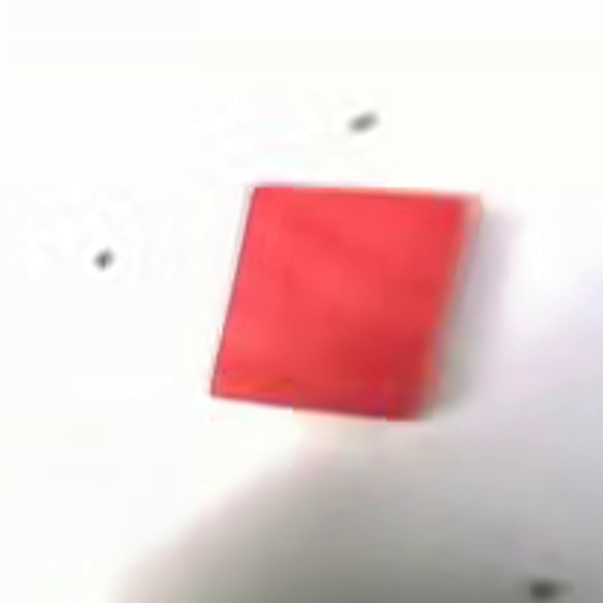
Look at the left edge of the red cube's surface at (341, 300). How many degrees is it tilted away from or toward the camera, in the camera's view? 3° toward the camera.
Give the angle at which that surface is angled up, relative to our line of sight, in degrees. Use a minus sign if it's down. 6
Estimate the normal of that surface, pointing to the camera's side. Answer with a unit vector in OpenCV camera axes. (0.02, -0.10, -0.99)
